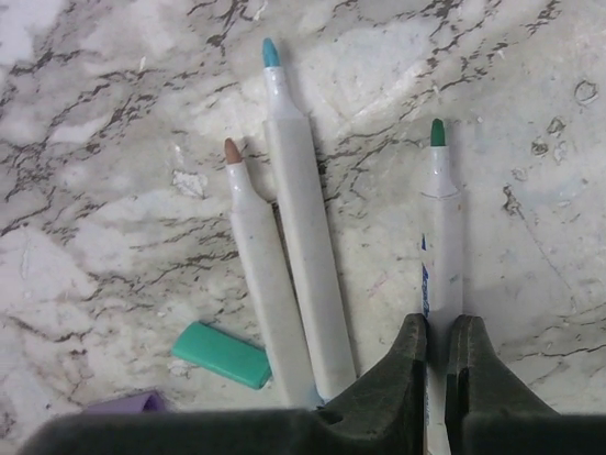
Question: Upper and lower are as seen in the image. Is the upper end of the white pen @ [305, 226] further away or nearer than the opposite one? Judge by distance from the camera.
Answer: nearer

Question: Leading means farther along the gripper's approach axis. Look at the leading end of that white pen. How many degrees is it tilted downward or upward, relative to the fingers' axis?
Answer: 57° upward

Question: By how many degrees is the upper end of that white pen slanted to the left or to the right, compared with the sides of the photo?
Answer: 11° to the left

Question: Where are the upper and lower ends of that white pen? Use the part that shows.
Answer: [269, 38] and [338, 398]

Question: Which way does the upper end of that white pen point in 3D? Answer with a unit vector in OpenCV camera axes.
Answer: (-0.17, -0.97, -0.18)

